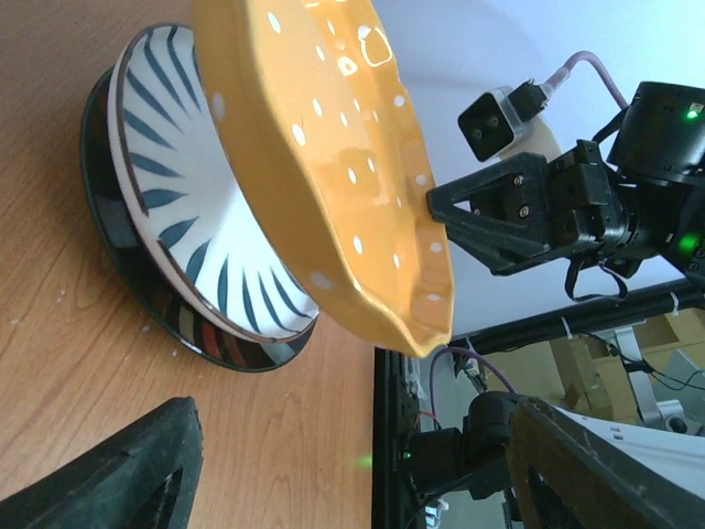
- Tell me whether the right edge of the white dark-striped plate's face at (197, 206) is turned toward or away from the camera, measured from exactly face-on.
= Away
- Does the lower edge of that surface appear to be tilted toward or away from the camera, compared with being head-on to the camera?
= Toward
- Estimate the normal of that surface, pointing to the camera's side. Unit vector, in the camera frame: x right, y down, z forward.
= (0.91, -0.28, -0.30)
